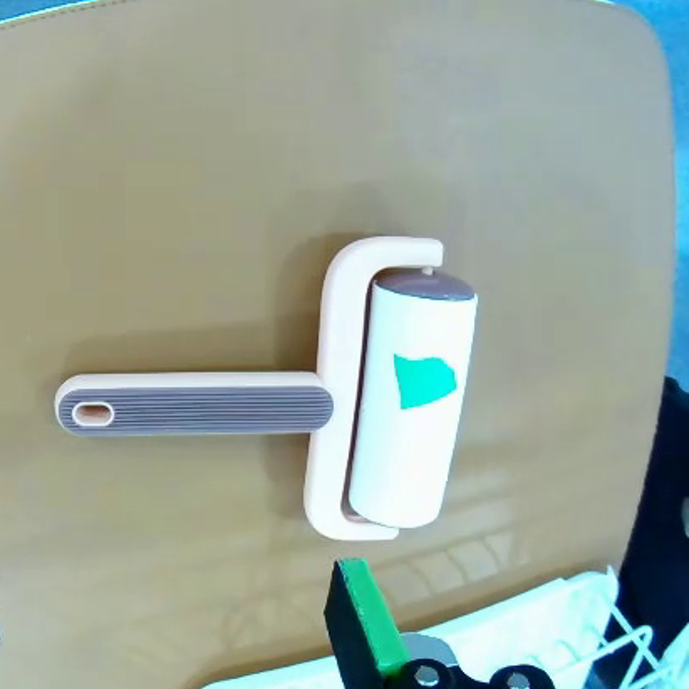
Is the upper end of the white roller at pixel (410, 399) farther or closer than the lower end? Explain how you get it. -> Ends: upper (424, 271); lower (389, 525)
Axis, lower to upper (right, down, forward): x=0.08, y=-0.96, z=-0.27
Result: closer
